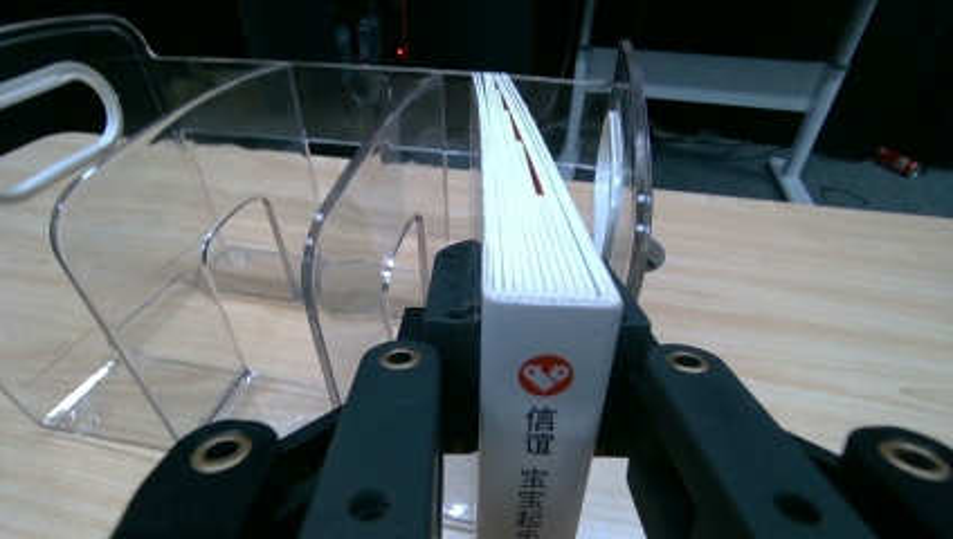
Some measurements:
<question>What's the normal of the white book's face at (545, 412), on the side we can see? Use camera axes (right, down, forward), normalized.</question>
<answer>x=0.02, y=0.45, z=-0.89</answer>
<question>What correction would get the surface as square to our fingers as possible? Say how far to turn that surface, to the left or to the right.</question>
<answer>turn it 1° left</answer>
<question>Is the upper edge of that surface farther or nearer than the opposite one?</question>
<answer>nearer</answer>
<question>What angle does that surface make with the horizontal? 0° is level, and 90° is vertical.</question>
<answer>77°</answer>
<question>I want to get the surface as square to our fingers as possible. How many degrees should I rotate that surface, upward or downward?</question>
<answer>turn it 9° up</answer>
